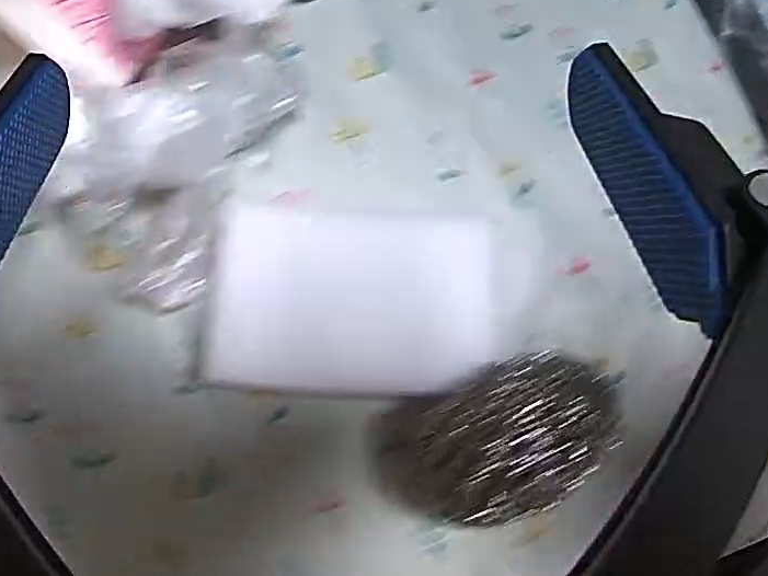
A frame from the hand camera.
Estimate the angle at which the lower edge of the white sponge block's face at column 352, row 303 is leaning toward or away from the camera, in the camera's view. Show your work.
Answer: Normal (right, down, forward): x=0.20, y=-0.07, z=-0.98
Result: 2° toward
